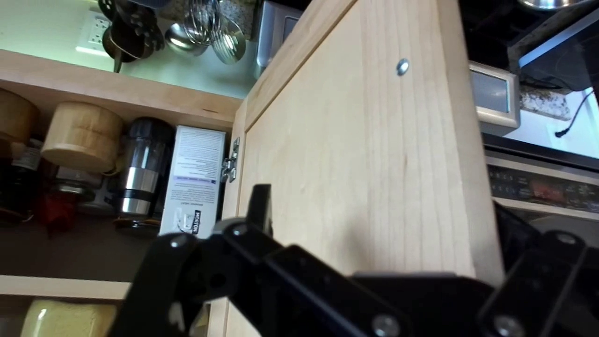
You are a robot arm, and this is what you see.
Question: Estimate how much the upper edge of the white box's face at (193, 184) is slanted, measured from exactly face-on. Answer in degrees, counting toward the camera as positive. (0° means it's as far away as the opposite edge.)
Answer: -15

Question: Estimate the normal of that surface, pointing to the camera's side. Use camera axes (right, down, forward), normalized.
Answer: [0.28, -0.30, -0.91]

